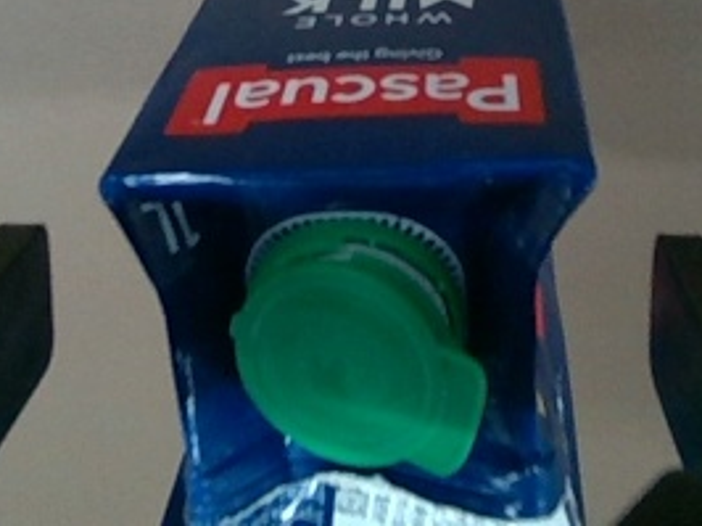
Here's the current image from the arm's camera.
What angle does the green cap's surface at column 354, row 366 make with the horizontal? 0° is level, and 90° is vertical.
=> 6°
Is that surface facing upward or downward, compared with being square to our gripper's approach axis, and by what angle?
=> down by 7°
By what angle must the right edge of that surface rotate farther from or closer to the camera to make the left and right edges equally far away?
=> turn it farther from the camera by 13°
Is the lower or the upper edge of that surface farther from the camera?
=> lower
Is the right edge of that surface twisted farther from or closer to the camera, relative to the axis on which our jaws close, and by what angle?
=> closer by 7°
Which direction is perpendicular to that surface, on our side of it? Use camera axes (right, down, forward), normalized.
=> (-0.19, 0.52, -0.83)
